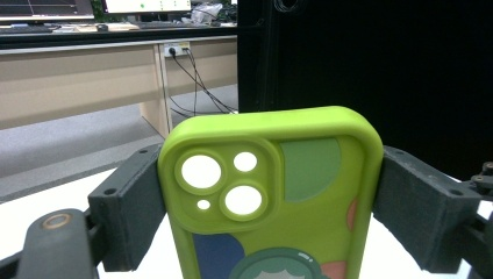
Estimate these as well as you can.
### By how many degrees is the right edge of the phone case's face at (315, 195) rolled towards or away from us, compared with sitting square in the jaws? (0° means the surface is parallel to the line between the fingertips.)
Away by 3 deg

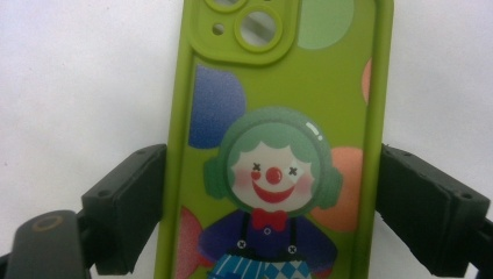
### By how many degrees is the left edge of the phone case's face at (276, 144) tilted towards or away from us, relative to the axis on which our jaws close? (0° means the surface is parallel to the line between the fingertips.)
Away by 2 deg

